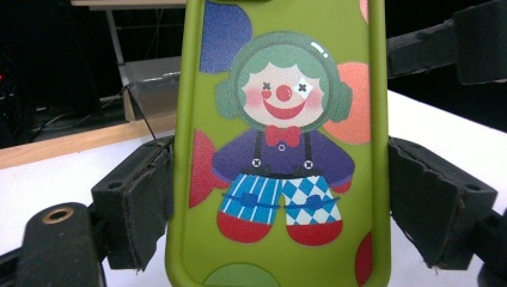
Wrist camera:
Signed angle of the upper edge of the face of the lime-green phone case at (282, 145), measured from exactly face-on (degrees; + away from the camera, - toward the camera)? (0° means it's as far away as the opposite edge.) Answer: 8
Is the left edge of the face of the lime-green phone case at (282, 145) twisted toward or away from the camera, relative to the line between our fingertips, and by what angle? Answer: Away from the camera by 1 degree
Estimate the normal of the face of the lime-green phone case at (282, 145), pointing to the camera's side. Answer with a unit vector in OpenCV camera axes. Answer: x=-0.01, y=-0.14, z=-0.99
